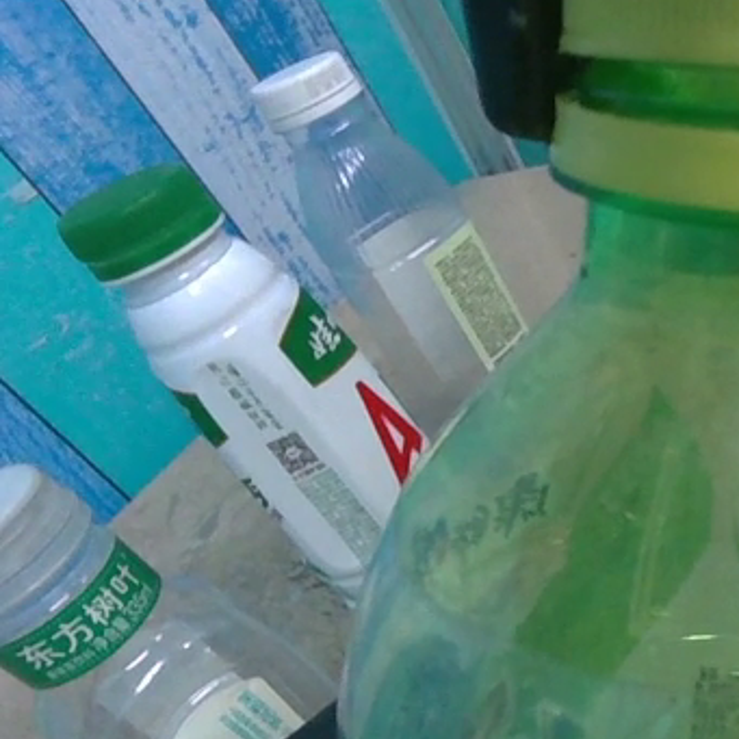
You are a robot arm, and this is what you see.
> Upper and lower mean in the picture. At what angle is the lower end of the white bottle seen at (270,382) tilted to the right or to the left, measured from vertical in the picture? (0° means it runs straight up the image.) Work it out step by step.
Ends: lower (400,562); upper (124,179)
Result: 36 deg to the right
